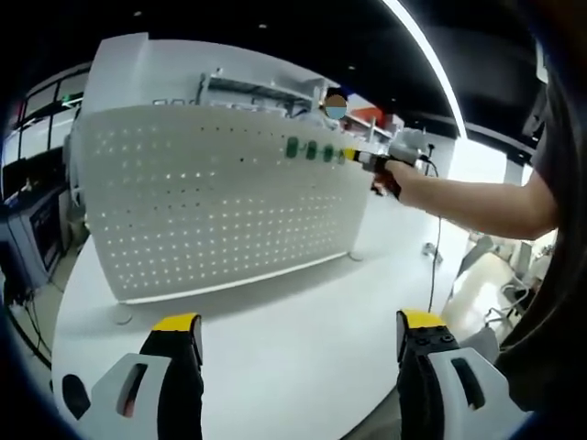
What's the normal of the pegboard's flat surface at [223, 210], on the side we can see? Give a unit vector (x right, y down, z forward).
(0.56, 0.39, -0.73)
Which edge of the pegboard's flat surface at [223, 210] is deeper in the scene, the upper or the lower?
lower
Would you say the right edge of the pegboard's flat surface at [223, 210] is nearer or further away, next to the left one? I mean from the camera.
further away
